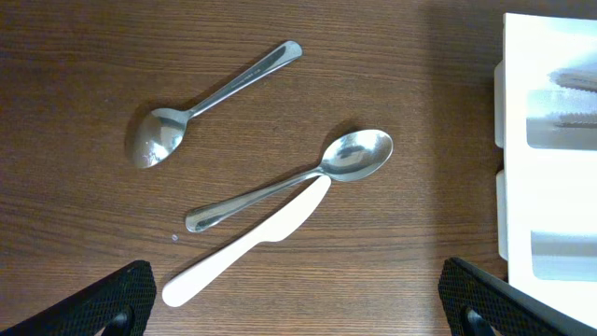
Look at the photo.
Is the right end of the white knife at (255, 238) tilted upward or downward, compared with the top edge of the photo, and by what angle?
up by 34 degrees
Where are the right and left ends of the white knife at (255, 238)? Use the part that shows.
(334, 185) and (163, 300)
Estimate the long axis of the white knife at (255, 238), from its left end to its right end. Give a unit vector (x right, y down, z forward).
[0.83, -0.55, 0.10]
